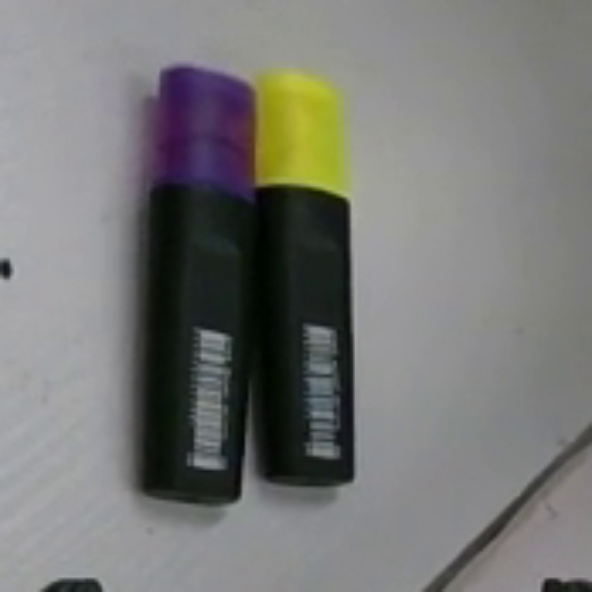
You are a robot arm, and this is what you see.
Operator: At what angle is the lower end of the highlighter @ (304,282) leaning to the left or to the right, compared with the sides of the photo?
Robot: 0 degrees
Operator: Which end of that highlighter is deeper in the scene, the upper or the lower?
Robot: Upper
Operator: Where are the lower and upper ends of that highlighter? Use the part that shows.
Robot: (304,485) and (304,73)
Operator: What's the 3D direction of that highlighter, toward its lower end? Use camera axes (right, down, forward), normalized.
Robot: x=0.00, y=0.96, z=-0.28
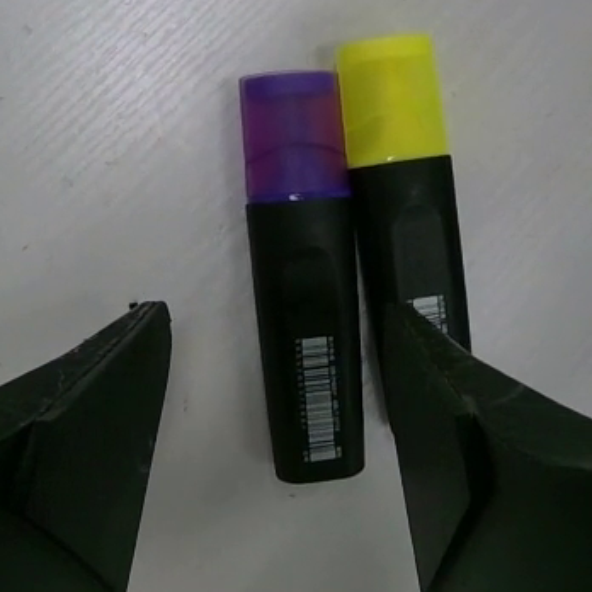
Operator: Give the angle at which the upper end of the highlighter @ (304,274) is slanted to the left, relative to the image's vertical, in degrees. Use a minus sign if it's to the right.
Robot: 5
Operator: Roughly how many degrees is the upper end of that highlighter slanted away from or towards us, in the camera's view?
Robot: Towards by 8 degrees
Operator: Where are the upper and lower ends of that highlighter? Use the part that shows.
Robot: (285,72) and (323,481)
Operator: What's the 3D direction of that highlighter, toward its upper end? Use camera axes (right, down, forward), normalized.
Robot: x=-0.09, y=-0.98, z=-0.15
